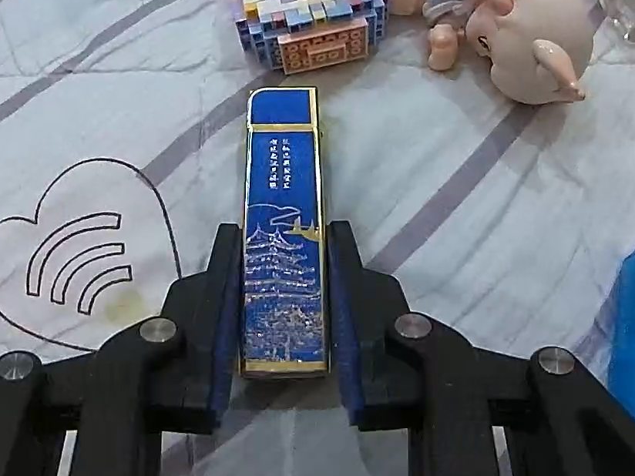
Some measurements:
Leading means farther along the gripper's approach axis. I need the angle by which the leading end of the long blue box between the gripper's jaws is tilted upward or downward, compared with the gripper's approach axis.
39 deg up

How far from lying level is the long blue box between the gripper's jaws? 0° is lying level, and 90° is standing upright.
2 deg

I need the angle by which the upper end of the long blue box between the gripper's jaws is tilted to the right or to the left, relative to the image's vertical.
0 deg

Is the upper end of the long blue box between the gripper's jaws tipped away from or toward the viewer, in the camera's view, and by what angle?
24 deg away

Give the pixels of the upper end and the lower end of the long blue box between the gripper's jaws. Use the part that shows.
(282, 87) and (284, 377)

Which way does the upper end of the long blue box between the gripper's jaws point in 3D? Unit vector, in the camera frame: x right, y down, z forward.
[-0.04, -0.93, 0.36]

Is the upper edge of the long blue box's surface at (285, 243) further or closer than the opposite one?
further

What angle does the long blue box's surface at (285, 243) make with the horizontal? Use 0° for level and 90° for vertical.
2 deg

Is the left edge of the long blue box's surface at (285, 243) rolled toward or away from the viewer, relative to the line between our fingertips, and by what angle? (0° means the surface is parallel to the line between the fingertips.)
4 deg away

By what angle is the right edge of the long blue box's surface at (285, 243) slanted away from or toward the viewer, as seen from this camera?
3 deg toward

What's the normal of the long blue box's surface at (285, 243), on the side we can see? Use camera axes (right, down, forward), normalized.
[0.01, -0.36, -0.93]

